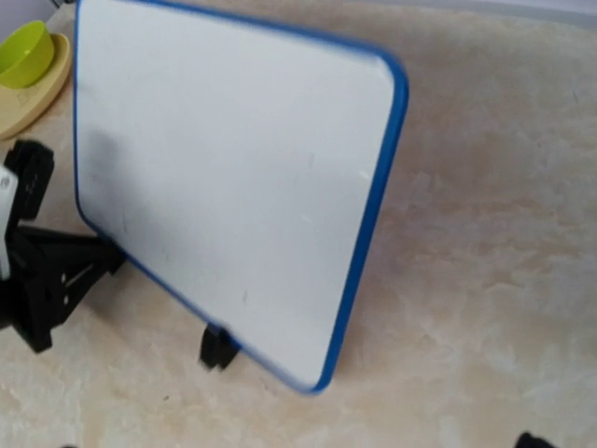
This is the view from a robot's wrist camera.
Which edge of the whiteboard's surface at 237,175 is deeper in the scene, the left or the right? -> Left
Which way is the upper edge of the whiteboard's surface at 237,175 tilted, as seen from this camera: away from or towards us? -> Towards
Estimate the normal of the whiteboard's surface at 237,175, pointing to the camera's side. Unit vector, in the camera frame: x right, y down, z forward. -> x=-0.61, y=0.29, z=-0.74
